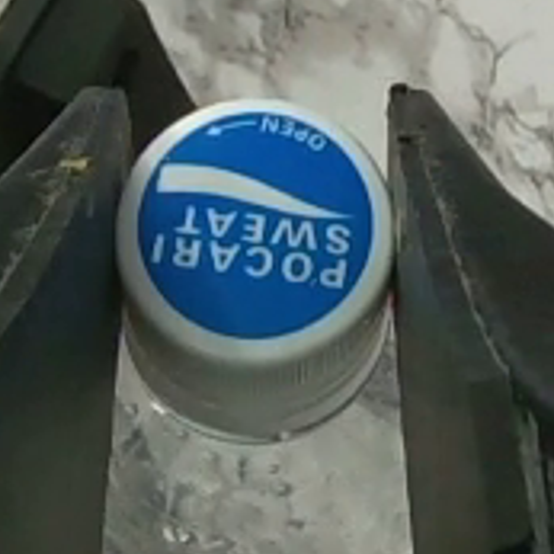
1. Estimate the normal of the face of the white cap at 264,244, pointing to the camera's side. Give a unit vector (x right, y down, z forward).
(0.05, -0.28, -0.96)
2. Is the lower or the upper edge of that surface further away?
The upper edge
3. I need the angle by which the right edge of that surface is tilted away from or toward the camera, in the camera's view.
Away from the camera by 3 degrees
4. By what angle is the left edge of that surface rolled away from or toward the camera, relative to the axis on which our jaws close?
Toward the camera by 5 degrees
